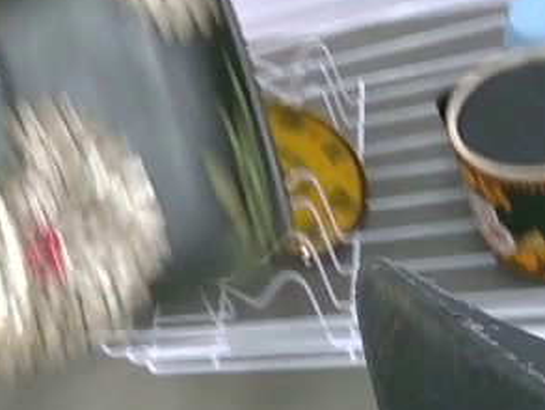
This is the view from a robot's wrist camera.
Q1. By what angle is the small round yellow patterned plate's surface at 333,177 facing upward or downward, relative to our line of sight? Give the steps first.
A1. Normal (right, down, forward): [-0.35, 0.36, -0.87]
Result: 20° down

